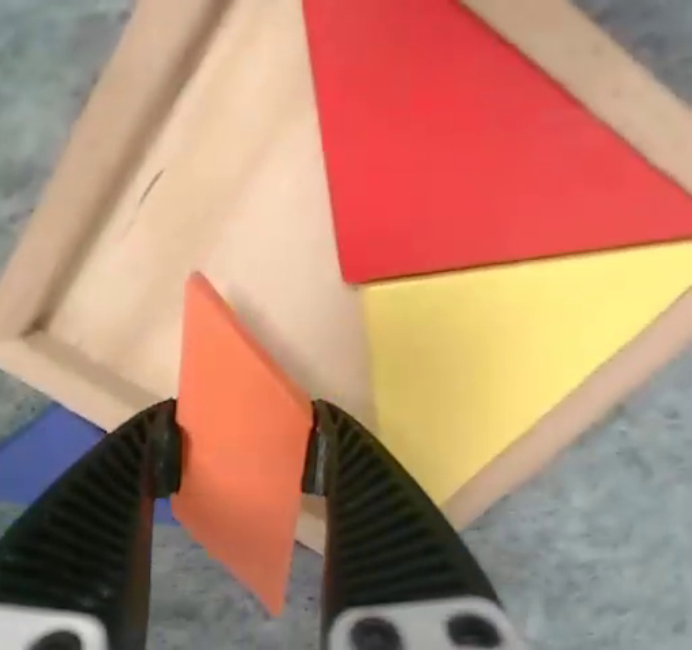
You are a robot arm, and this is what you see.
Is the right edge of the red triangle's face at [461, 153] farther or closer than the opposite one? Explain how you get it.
Normal (right, down, forward): x=0.12, y=0.46, z=-0.88
Result: farther
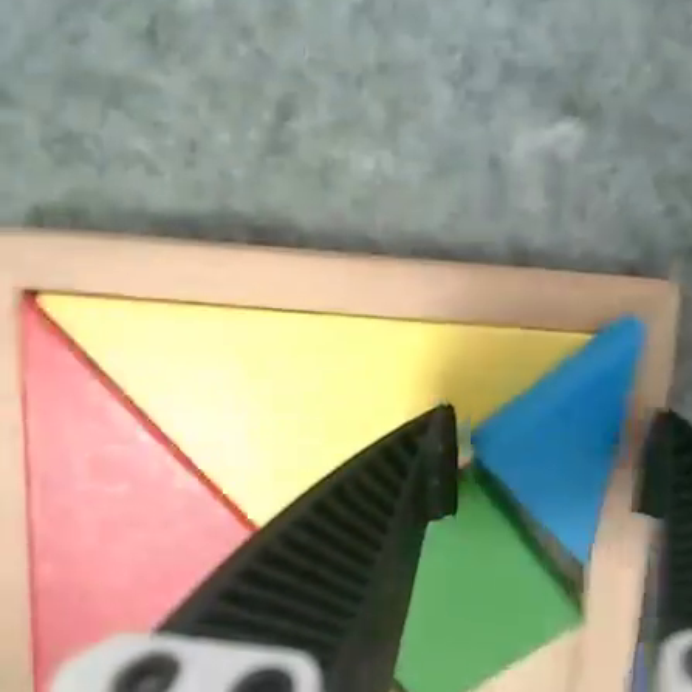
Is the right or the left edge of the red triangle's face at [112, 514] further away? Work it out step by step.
Normal (right, down, forward): x=-0.22, y=0.21, z=-0.95
Result: the left edge
